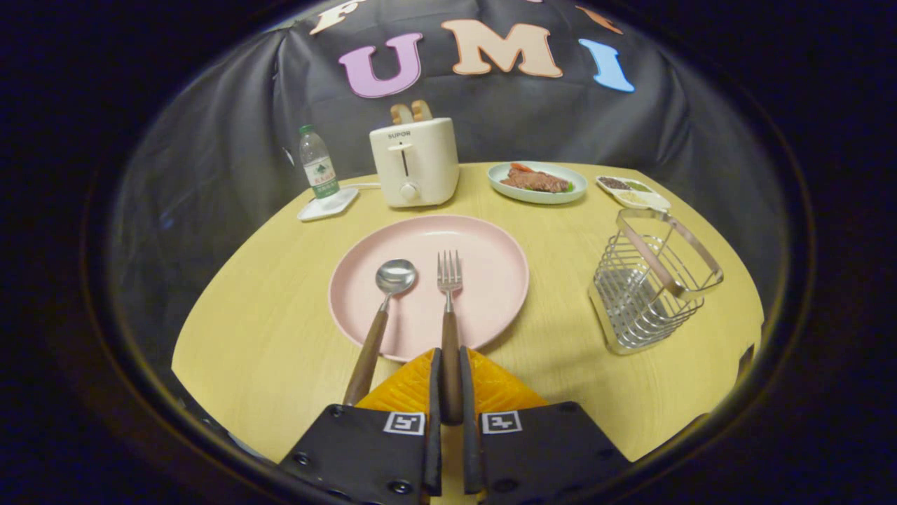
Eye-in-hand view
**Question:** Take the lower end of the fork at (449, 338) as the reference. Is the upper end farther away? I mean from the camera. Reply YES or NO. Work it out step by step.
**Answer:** Ends: upper (447, 250); lower (452, 425)
Axis, lower to upper (right, down, forward): (-0.01, -0.32, 0.95)
Result: YES

